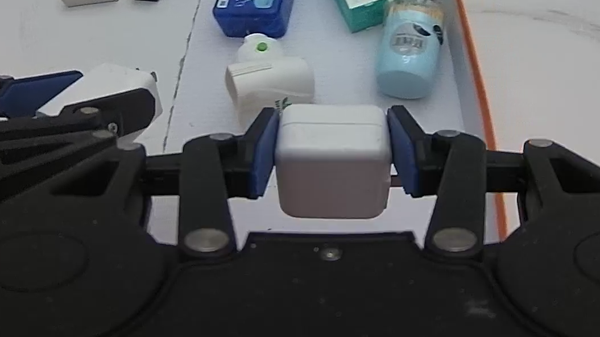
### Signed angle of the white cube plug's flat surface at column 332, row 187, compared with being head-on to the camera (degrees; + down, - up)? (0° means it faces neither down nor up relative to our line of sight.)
45

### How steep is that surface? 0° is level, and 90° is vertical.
63°

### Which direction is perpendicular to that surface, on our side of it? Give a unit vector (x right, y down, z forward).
(-0.06, 0.68, -0.73)

